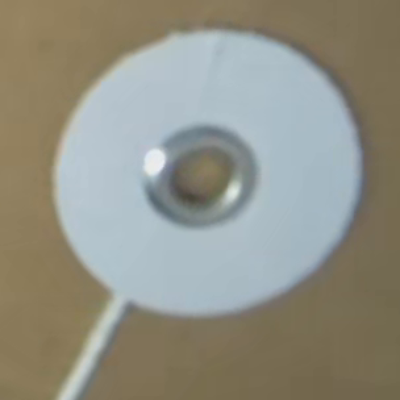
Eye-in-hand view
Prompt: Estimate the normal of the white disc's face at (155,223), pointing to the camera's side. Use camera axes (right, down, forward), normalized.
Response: [0.27, 0.39, -0.88]

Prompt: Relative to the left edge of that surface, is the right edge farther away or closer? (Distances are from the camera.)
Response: Farther away

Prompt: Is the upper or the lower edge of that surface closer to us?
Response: The upper edge

